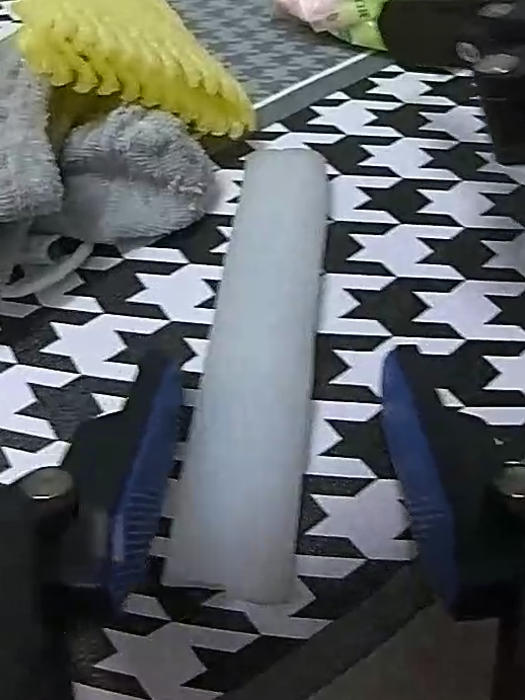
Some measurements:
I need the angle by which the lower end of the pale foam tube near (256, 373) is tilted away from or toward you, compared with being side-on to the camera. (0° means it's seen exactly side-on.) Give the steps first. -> Ends: lower (221, 598); upper (290, 147)
Axis, upper to lower (right, down, forward): [-0.13, 0.88, -0.45]
Result: 29° toward me
